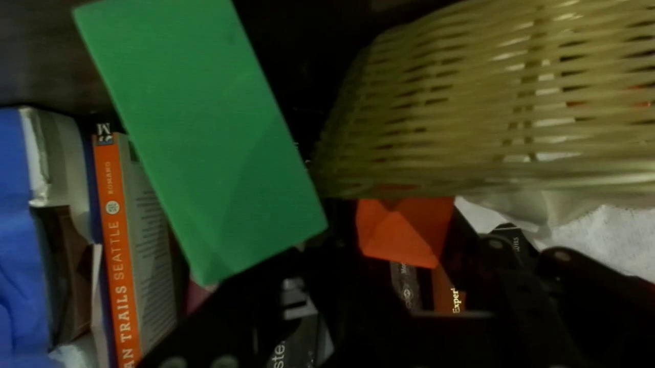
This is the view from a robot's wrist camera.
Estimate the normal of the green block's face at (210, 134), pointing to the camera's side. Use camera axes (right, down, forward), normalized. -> x=0.26, y=0.03, z=-0.97
